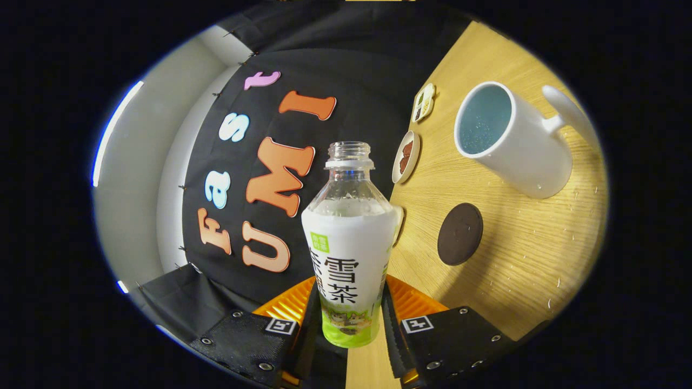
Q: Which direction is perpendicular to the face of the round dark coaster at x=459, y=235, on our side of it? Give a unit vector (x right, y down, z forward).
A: [-0.95, -0.31, -0.02]
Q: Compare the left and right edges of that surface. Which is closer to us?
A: right
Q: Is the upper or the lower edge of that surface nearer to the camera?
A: lower
